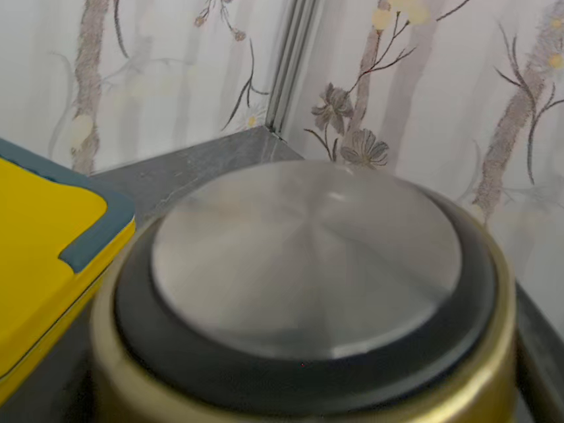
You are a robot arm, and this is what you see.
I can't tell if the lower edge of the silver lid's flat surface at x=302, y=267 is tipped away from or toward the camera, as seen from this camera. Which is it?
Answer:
Toward.
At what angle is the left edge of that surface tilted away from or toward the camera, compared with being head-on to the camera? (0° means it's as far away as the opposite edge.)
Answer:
0 degrees.
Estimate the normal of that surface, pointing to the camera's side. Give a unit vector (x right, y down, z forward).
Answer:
(-0.02, -0.77, -0.64)
